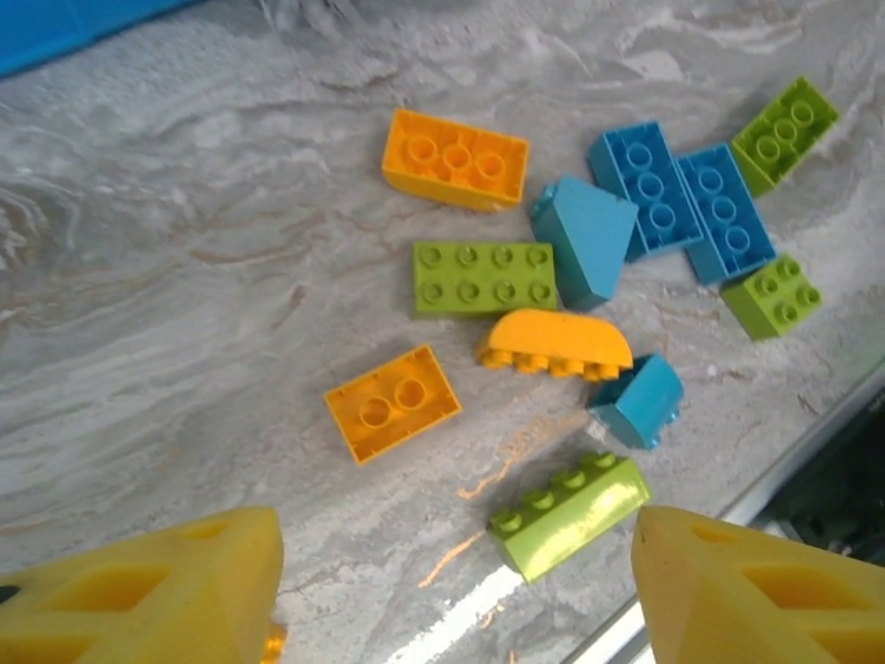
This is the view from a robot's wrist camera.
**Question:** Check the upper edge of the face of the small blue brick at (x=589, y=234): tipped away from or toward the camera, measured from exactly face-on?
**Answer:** Away

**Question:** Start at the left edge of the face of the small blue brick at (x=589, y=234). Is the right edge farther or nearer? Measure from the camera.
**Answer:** Farther

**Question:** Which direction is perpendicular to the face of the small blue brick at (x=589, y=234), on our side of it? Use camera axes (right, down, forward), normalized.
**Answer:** [0.12, -0.18, -0.98]

